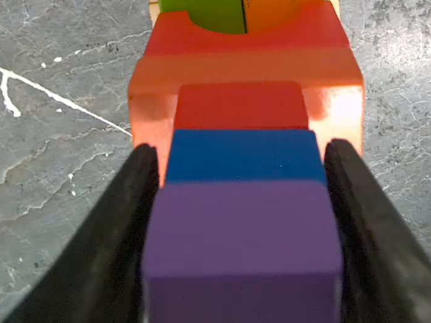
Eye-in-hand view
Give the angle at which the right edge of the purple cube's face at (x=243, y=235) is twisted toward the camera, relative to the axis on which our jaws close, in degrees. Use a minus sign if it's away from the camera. 0
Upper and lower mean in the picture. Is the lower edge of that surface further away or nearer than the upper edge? Nearer.
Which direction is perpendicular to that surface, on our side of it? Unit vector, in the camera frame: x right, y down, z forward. [-0.03, -0.66, -0.75]
